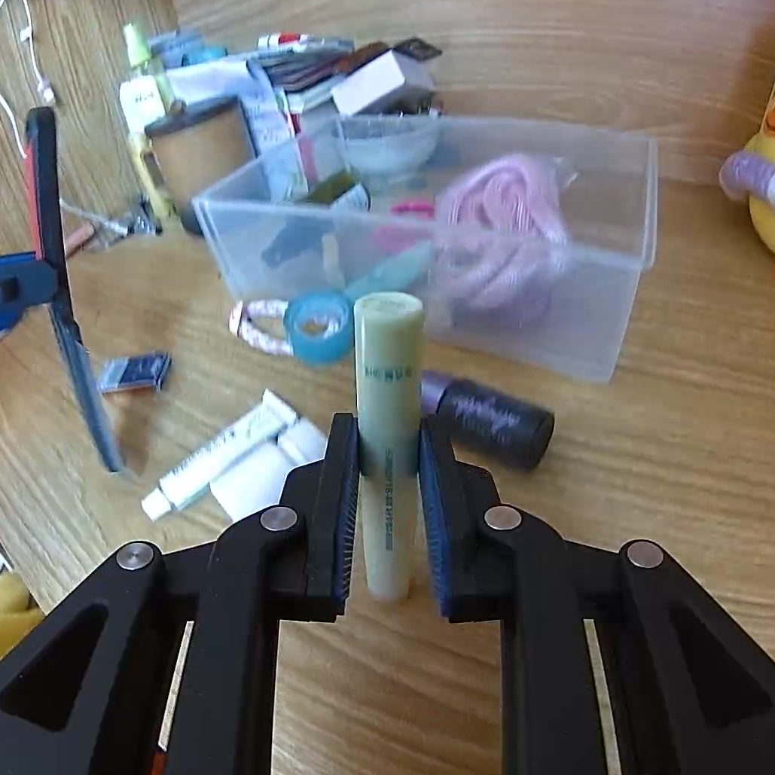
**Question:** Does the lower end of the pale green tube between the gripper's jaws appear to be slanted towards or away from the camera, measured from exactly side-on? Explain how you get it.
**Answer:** Ends: lower (385,600); upper (394,292)
Axis, upper to lower (right, down, forward): x=-0.02, y=0.84, z=0.54
Result: Away from the camera.

